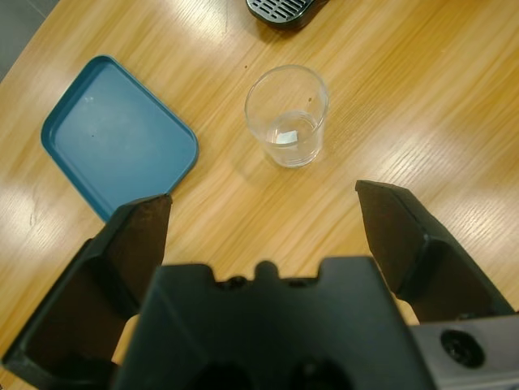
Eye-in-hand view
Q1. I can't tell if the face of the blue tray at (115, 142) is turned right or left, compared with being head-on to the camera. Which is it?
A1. Left.

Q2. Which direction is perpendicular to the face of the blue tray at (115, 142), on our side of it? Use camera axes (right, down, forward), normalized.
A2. x=-0.24, y=-0.12, z=-0.96

